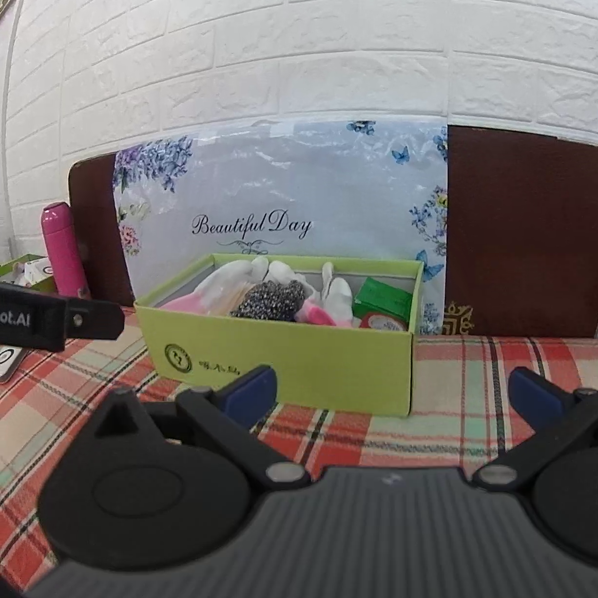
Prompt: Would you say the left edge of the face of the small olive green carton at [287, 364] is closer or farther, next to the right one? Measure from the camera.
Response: Farther.

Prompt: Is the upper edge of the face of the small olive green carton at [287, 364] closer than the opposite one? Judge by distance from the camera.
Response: Yes.

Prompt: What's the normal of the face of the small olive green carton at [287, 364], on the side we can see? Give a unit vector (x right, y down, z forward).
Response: [-0.35, 0.46, -0.82]

